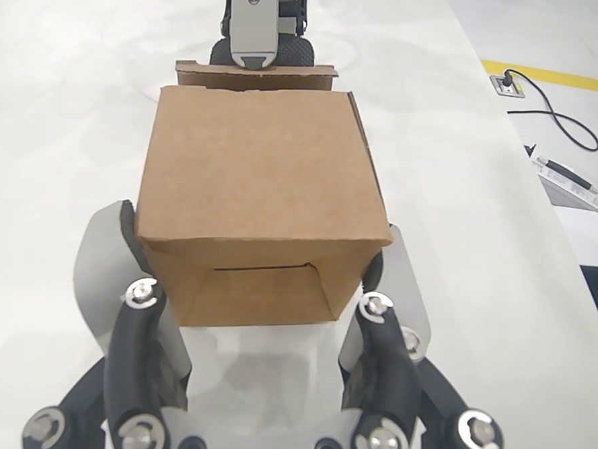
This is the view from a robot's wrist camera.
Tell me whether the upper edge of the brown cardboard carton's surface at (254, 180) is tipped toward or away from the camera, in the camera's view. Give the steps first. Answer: Normal (right, down, forward): (0.13, -0.56, -0.82)
Result: Away from the camera
